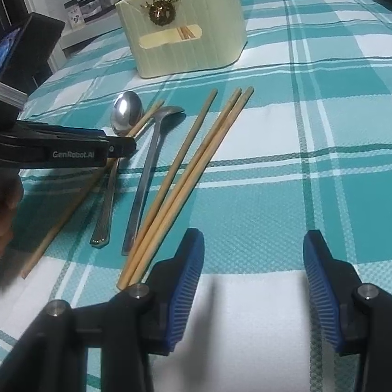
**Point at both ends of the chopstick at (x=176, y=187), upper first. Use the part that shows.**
(x=241, y=90) and (x=117, y=287)

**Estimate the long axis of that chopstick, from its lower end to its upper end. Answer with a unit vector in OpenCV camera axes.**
x=0.42, y=-0.74, z=0.52

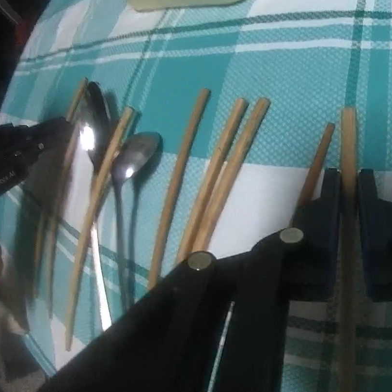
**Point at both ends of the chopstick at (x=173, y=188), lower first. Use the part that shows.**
(x=152, y=290) and (x=207, y=88)

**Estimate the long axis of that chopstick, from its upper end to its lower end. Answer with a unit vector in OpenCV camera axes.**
x=-0.29, y=0.96, z=0.05

